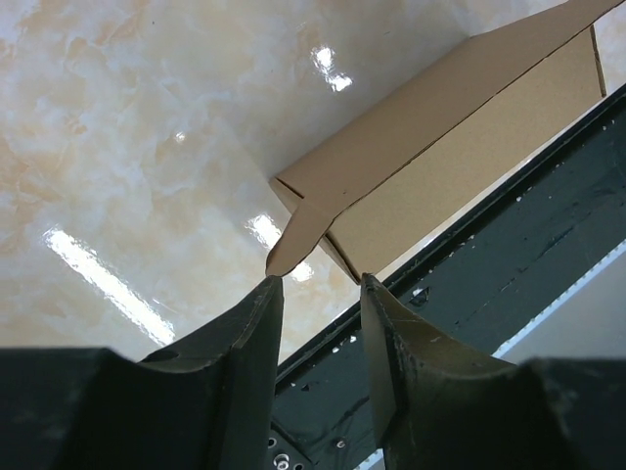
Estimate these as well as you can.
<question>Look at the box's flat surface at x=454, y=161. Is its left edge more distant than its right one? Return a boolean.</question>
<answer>false</answer>
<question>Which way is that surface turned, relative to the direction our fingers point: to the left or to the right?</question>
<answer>to the right</answer>
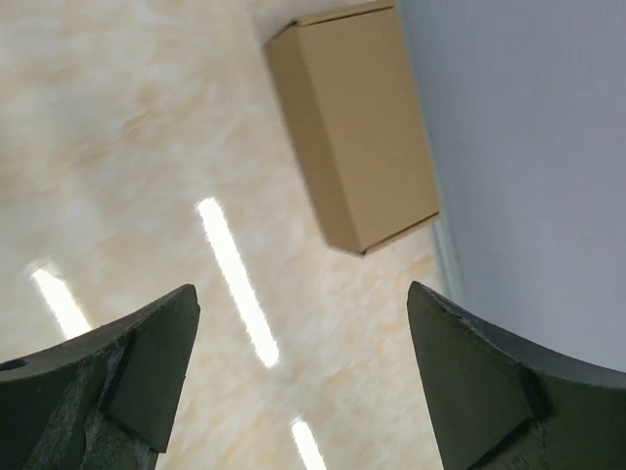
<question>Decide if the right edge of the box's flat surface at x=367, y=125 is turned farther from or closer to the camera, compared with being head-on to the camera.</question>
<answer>farther from the camera</answer>
